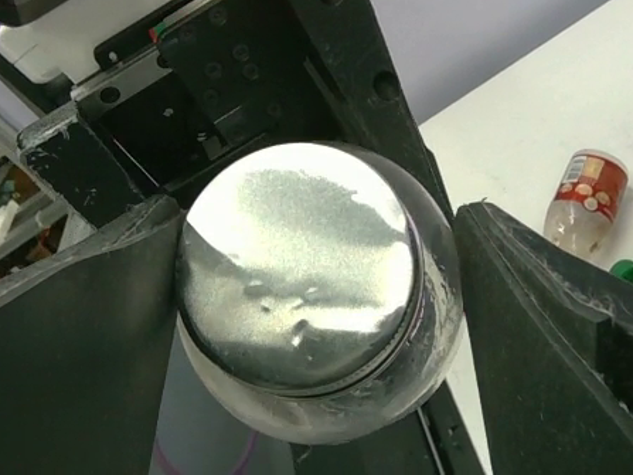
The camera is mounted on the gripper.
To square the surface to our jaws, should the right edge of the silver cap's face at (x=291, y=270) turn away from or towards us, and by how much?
Turn it away from us by 10°.

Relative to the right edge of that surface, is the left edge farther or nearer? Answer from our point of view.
Farther.

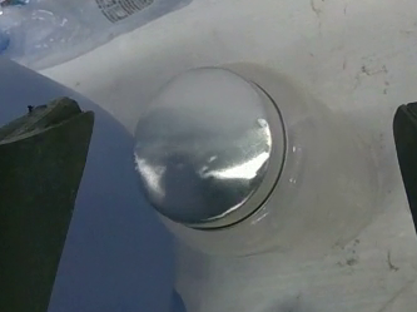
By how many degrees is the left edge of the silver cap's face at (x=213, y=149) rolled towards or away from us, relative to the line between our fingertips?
Away by 23°.

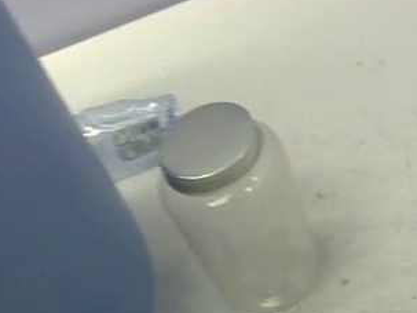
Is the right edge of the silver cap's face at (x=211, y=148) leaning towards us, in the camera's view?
Yes.

